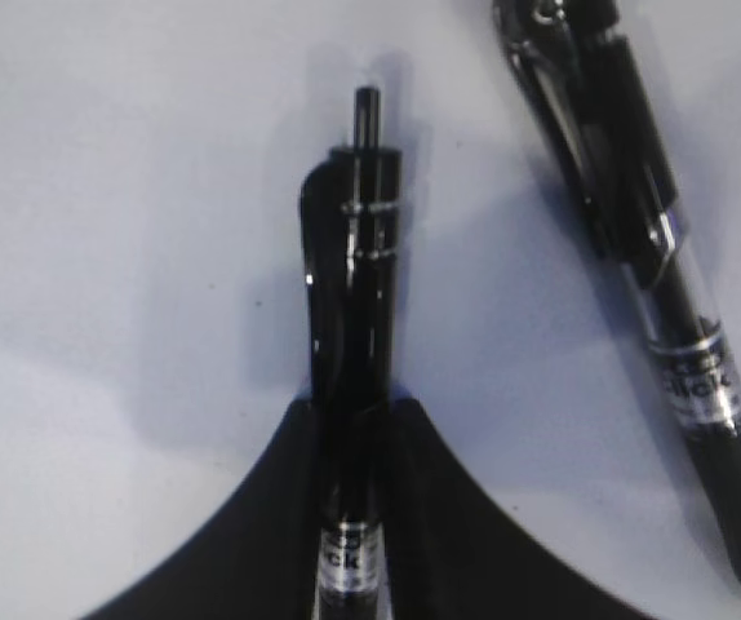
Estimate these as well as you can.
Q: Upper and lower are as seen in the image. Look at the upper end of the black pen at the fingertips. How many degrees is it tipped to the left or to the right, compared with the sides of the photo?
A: right by 1 degree
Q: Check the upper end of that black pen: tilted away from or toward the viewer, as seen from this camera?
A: toward
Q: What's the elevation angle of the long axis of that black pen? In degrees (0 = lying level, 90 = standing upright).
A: 2 degrees
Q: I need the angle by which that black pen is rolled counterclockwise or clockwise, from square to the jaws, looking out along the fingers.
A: CW by 1 degree
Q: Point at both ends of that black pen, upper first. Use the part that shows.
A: (355, 88) and (348, 619)
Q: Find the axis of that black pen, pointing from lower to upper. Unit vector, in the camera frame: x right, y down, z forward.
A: x=0.02, y=-0.94, z=-0.33
